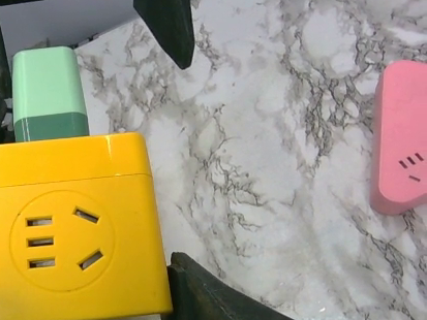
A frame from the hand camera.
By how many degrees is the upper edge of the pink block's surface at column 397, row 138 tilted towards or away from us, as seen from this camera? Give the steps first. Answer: Normal (right, down, forward): [-0.16, -0.44, -0.88]
Result: 29° away from us
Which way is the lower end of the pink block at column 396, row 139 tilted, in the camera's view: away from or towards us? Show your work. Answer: Ends: lower column 393, row 214; upper column 399, row 61
Axis, upper to lower (right, down, forward): [-0.14, 0.90, -0.42]
Result: towards us
